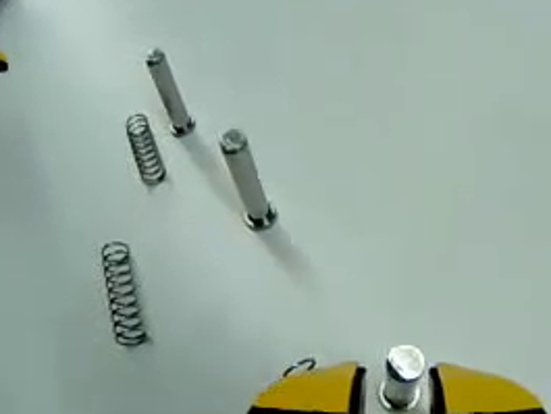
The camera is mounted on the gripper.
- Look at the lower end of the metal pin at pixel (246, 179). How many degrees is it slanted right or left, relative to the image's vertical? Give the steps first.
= Ends: lower (265, 228); upper (228, 130)
Result: 21 deg right
